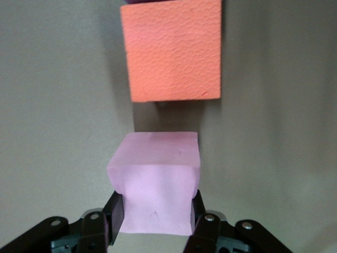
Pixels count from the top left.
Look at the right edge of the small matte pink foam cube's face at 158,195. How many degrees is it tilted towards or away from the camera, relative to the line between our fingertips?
towards the camera by 5 deg

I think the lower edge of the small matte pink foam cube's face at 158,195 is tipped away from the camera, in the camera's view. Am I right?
yes

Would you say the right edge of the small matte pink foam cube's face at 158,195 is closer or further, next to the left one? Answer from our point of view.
closer

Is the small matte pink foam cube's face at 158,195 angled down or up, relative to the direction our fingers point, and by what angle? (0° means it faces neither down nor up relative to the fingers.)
down by 18 deg

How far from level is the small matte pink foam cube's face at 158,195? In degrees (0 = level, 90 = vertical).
11 deg

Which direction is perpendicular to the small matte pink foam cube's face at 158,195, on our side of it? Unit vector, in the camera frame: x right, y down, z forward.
[-0.10, 0.38, -0.92]

